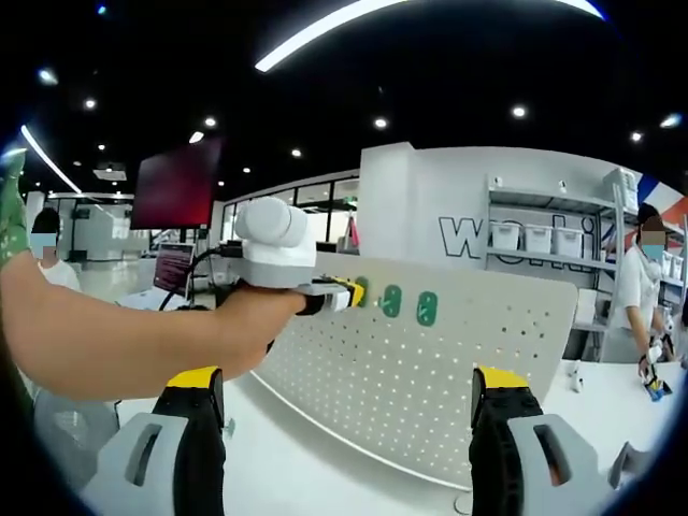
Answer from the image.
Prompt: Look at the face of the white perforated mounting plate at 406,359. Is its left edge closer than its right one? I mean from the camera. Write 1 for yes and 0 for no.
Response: 0

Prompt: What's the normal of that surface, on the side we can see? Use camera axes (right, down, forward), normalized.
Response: x=-0.62, y=-0.01, z=-0.78

